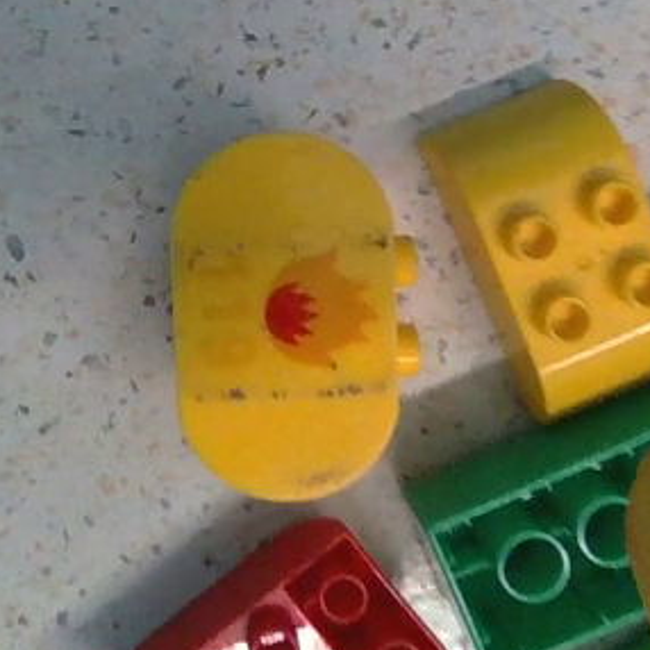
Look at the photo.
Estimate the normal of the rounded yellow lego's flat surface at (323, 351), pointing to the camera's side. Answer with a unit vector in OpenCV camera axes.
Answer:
x=0.14, y=0.17, z=-0.97
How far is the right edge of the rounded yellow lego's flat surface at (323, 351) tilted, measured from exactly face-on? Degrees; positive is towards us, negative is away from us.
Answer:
-8
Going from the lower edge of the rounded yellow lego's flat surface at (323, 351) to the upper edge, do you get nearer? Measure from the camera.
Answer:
Yes
